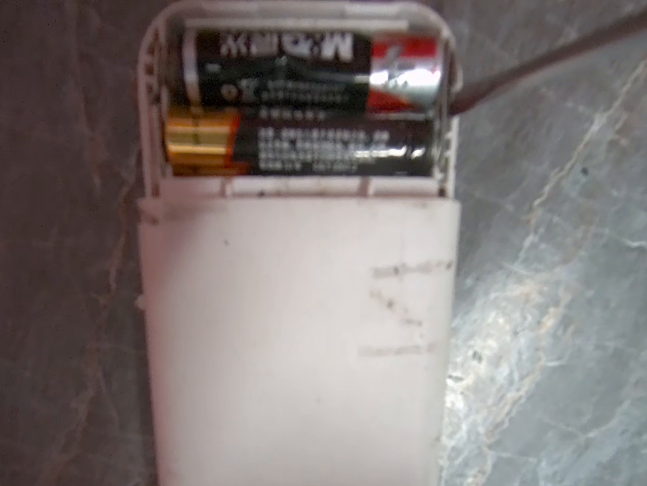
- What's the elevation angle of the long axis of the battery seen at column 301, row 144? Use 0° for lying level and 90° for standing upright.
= 2 deg
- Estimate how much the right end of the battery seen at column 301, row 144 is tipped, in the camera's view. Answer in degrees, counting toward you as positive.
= -2
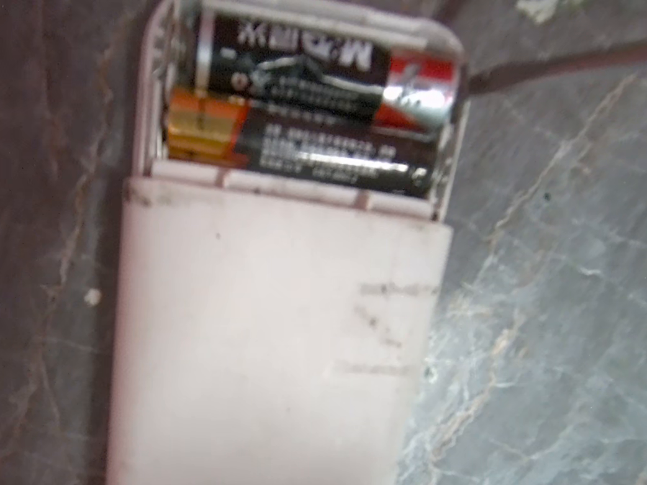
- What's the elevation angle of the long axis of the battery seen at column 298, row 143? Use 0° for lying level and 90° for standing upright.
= 1 deg
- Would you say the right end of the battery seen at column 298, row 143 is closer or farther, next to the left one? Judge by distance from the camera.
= farther
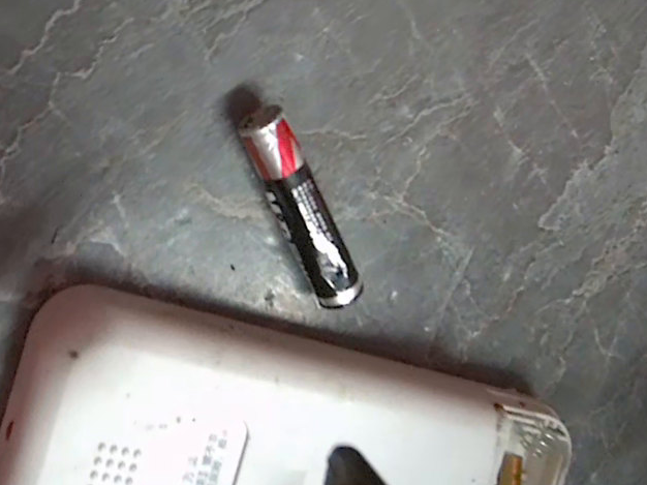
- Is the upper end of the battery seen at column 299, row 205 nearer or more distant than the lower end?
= nearer
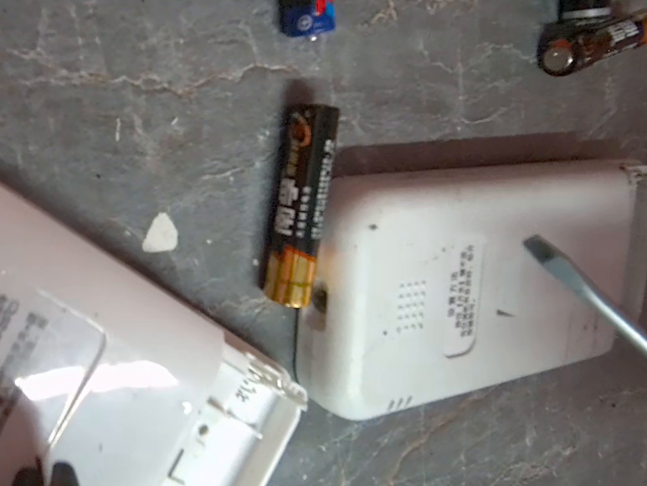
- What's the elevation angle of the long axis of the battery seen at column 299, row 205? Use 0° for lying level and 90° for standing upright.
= 2 deg
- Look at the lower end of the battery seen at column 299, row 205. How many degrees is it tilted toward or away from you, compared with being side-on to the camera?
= 7 deg away
